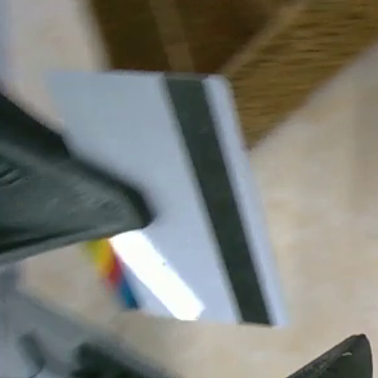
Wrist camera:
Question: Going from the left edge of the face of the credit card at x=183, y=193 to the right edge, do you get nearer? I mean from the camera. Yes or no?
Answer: Yes.

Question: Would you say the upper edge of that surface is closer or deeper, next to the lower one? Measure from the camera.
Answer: Closer.

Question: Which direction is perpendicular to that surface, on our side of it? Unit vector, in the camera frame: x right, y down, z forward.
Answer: (-0.59, 0.35, -0.73)

